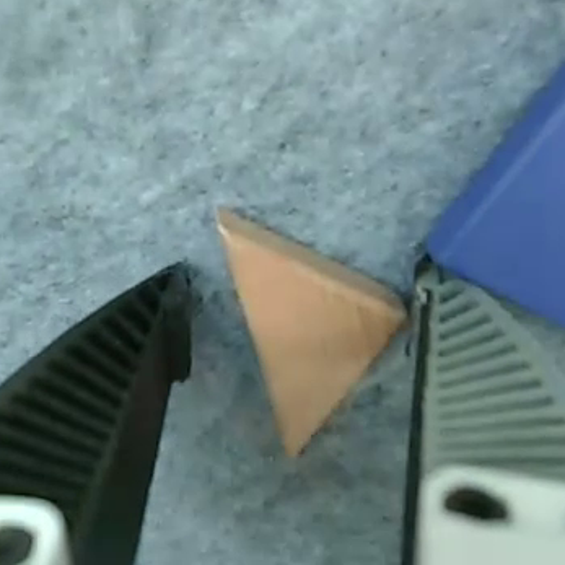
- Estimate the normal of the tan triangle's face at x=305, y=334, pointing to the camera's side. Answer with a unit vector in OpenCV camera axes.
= [0.01, 0.56, -0.83]
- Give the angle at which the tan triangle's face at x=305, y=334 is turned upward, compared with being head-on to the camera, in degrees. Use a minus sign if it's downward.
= -38
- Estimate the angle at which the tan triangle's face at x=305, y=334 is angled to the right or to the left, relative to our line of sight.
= Right by 2°.
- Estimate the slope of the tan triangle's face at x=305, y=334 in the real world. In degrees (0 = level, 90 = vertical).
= 3°.
